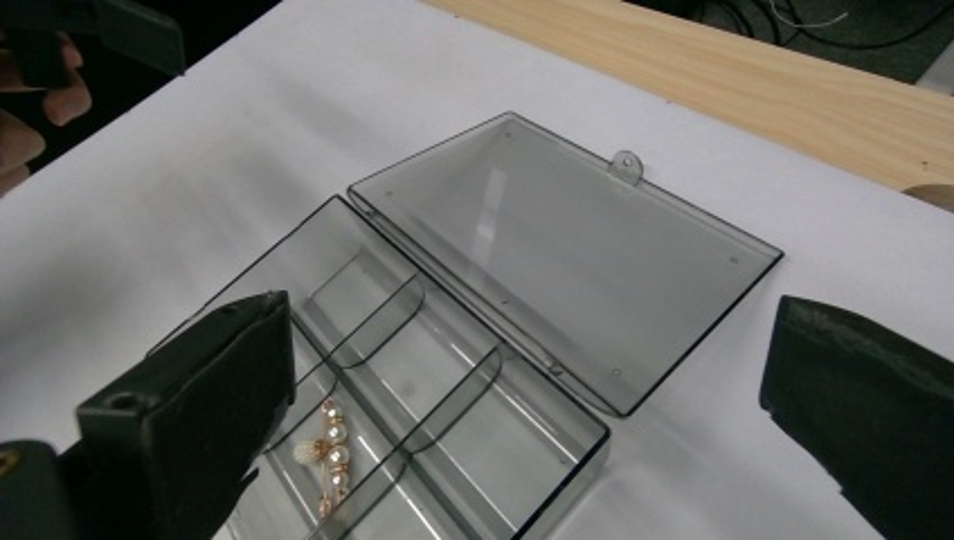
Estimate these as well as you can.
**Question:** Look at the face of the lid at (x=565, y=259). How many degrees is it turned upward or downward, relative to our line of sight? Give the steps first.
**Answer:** Normal (right, down, forward): [-0.24, -0.52, -0.82]
Result: 32 deg upward

